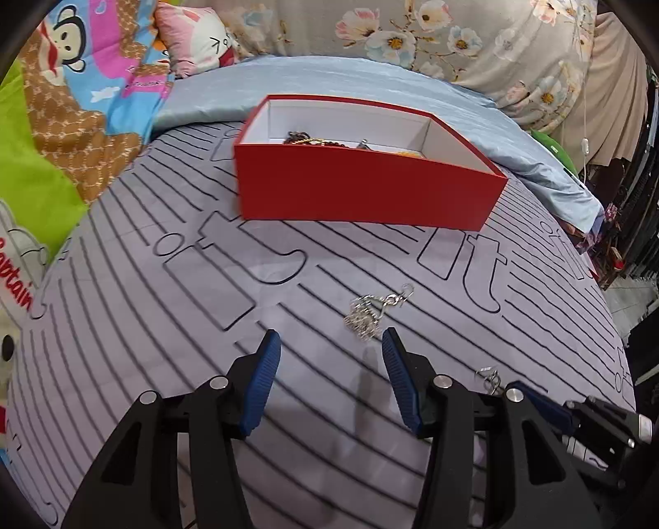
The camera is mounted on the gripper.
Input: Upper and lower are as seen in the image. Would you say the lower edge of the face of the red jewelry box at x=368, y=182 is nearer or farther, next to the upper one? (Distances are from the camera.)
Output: farther
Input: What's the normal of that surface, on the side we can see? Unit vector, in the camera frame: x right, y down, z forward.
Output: (0.07, 0.78, -0.62)
